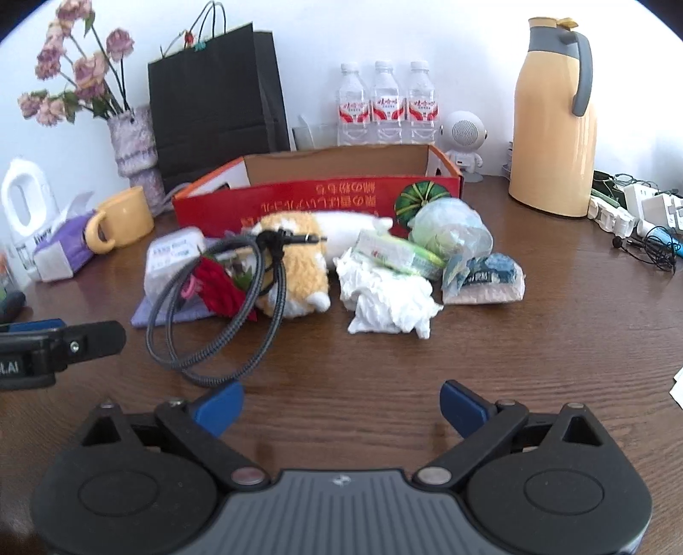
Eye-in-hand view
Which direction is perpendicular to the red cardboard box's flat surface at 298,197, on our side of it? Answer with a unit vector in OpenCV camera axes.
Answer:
(-0.12, 0.57, -0.81)
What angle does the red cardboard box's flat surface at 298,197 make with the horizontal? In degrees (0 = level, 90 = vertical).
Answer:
88 degrees
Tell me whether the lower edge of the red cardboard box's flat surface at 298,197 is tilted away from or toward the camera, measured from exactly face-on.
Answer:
away from the camera
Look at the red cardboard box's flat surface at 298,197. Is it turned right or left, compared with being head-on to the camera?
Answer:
left
